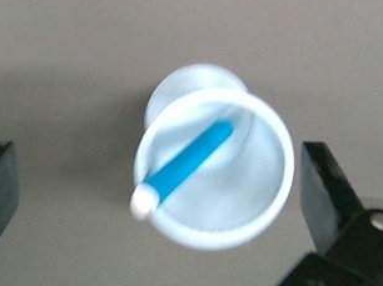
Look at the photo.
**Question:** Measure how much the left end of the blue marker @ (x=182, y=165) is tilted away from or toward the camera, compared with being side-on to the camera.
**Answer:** 45° toward the camera

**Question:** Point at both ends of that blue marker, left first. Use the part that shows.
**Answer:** (x=131, y=212) and (x=231, y=121)

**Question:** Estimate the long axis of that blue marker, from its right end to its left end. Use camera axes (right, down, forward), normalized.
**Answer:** (-0.53, 0.44, -0.72)

